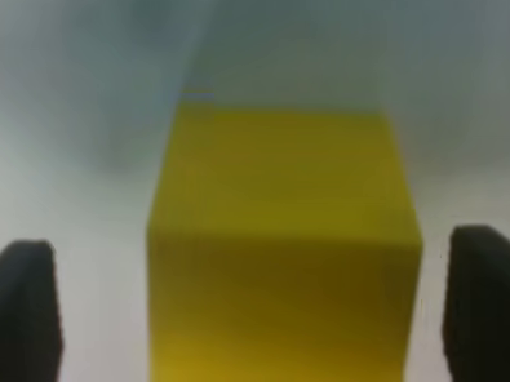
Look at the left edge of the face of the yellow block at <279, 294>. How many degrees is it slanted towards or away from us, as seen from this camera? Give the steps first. Normal (right, down, forward): [0.02, 0.53, -0.85]
Result: 3 degrees towards us
